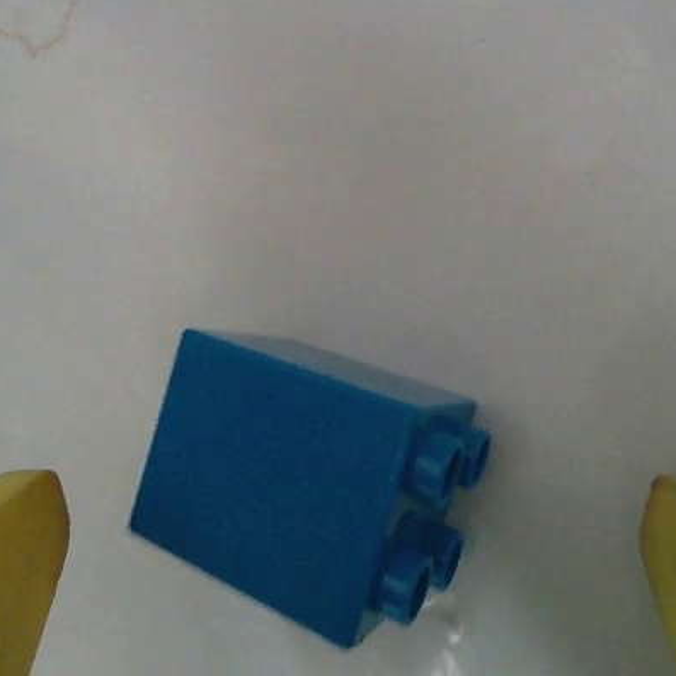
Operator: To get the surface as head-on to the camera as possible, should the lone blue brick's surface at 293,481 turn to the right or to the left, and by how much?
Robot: Turn it 29° right
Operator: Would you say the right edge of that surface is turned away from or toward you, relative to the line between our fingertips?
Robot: Toward
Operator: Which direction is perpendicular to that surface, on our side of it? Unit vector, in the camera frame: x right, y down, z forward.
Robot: x=-0.42, y=-0.05, z=-0.91
